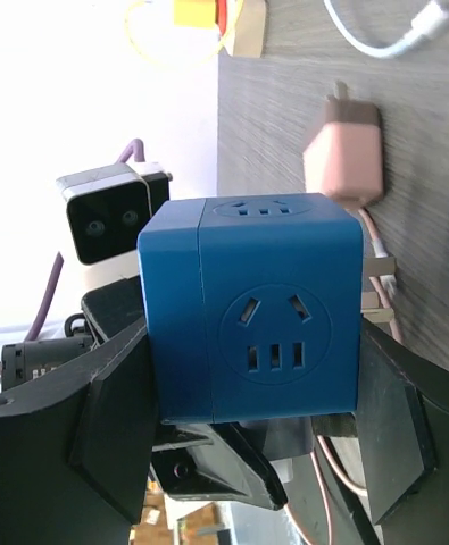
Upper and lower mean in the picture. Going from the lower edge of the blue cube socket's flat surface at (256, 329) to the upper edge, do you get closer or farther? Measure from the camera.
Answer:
Closer.
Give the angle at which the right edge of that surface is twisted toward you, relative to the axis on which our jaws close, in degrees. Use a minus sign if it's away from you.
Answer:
-4
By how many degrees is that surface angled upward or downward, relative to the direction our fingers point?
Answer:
Upward by 32°.
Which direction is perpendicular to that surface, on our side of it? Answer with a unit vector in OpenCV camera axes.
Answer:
[-0.02, 0.30, -0.95]
